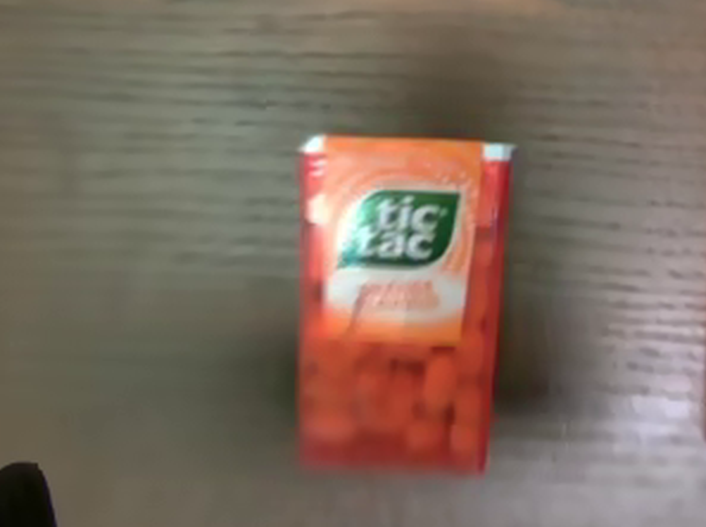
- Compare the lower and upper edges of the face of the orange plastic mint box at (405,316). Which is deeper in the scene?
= the lower edge
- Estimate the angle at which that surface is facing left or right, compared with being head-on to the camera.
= 0 degrees
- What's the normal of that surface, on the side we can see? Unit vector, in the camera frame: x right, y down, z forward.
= (-0.06, 0.21, -0.98)
